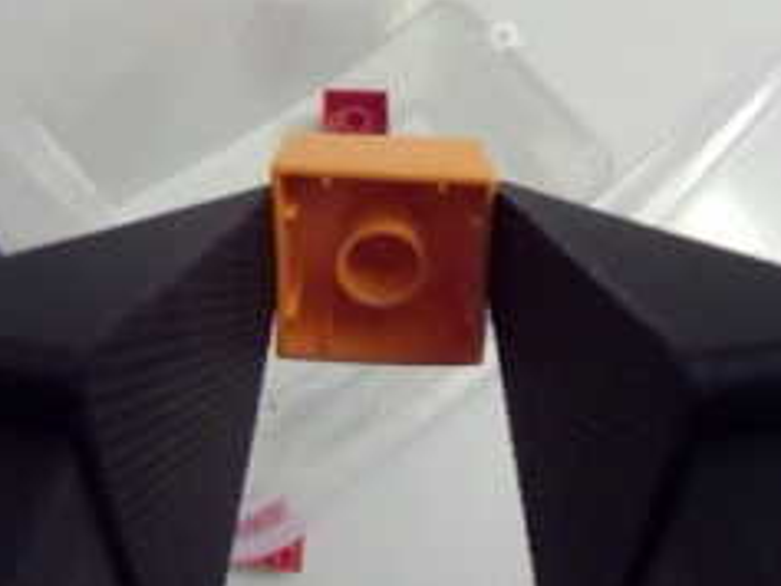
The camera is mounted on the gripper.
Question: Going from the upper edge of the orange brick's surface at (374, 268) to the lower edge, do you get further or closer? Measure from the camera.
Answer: further

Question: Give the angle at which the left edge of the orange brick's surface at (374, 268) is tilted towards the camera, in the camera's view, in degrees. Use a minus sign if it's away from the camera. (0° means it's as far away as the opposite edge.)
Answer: -3

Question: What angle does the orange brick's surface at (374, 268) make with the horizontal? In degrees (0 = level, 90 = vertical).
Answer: 41°

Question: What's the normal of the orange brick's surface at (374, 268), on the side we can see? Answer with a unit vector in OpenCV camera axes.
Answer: [-0.02, 0.46, -0.89]

